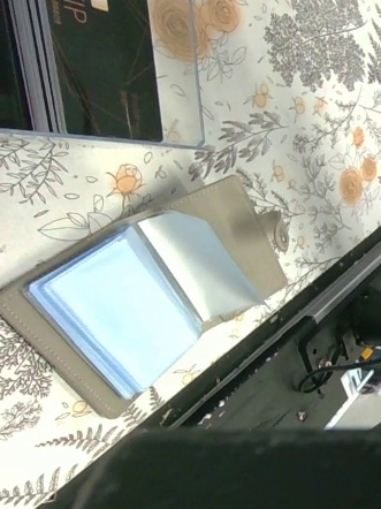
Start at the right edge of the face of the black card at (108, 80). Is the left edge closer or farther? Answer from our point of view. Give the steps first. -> Normal (right, down, forward): (0.62, 0.07, -0.78)
Result: closer
